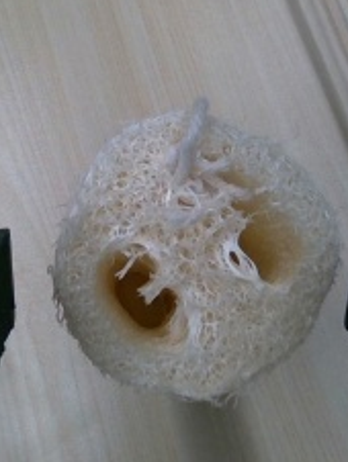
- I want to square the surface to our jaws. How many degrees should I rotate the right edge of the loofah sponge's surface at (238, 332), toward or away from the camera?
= Turn it away from the camera by 2 deg.
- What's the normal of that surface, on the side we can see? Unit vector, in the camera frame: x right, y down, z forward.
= (0.05, 0.06, -1.00)
